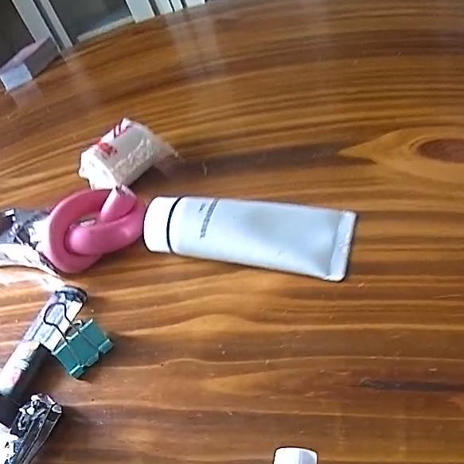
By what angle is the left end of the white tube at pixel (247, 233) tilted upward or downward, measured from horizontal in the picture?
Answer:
upward by 7 deg
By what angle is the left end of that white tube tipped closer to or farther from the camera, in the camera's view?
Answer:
farther from the camera by 8 deg
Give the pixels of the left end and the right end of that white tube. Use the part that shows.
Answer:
(144, 223) and (351, 248)
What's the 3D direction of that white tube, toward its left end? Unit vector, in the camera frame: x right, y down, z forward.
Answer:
x=-0.98, y=-0.12, z=0.16
